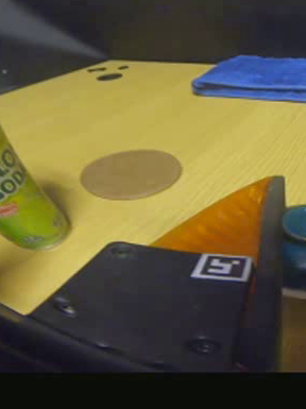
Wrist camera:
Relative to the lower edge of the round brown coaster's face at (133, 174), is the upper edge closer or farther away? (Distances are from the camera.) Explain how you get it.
Normal (right, down, forward): x=-0.27, y=-0.72, z=-0.64
Result: Farther away.

